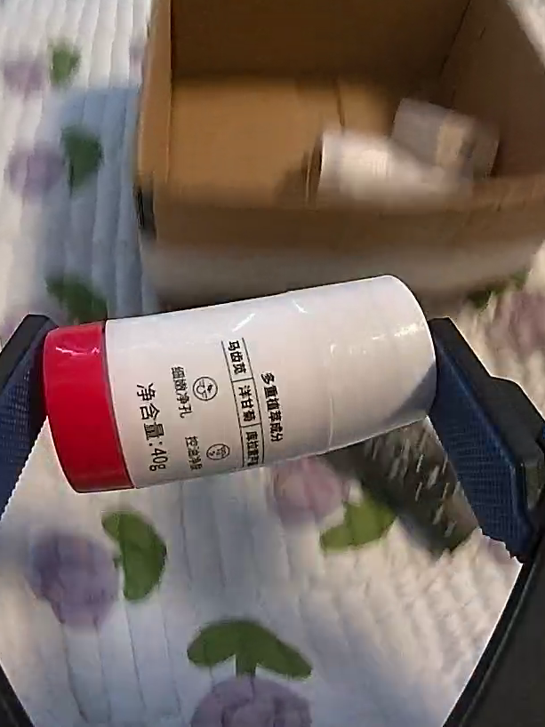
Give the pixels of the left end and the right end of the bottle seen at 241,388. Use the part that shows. 48,421 and 431,337
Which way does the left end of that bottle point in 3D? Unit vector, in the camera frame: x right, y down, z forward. (-0.96, 0.22, -0.18)
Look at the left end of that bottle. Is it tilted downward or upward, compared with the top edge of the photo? downward
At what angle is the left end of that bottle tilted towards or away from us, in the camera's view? towards us by 8 deg
